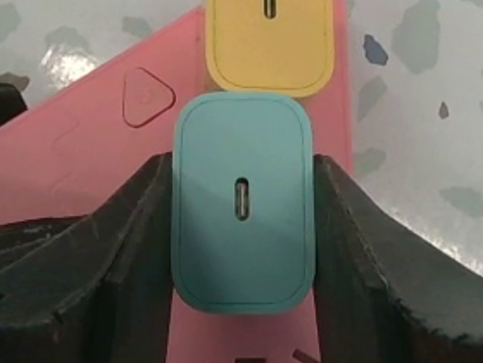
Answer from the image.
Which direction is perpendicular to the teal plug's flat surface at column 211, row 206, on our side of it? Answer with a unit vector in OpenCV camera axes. (-0.02, -0.10, -0.99)
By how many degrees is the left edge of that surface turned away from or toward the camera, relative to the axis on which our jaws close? 0 deg
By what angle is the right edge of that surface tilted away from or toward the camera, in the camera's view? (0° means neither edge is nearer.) 3 deg toward the camera
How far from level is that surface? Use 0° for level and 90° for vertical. 5 deg
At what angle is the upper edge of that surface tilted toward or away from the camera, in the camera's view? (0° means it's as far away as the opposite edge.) 4 deg away from the camera
